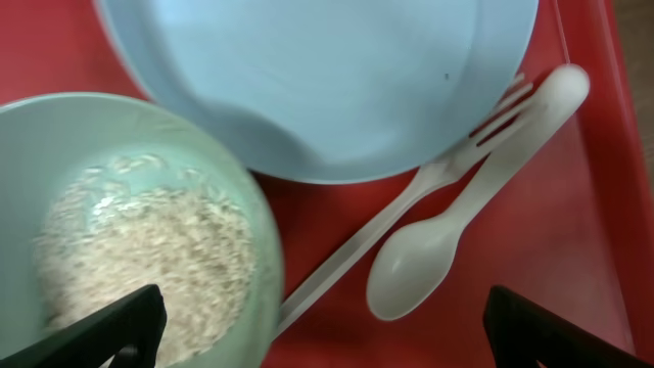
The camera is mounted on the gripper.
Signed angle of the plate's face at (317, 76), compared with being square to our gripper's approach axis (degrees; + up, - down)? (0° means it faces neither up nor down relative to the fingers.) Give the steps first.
Normal (right, down, forward): (0.13, 0.03, -0.99)
Fingers: (0.00, -0.44, 0.90)
Result: 24
